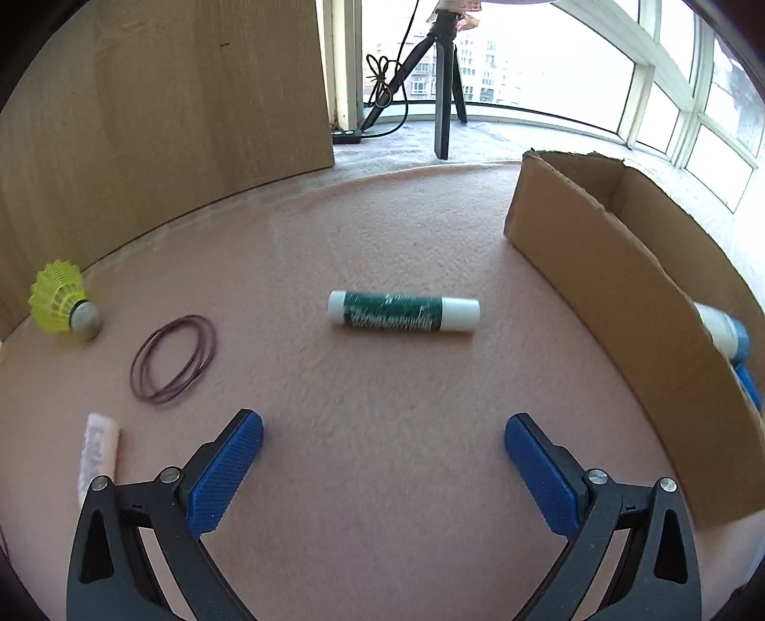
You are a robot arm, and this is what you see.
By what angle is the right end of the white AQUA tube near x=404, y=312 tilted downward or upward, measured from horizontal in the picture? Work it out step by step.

Ends: right x=480, y=319; left x=327, y=307
Result: Down by 5 degrees

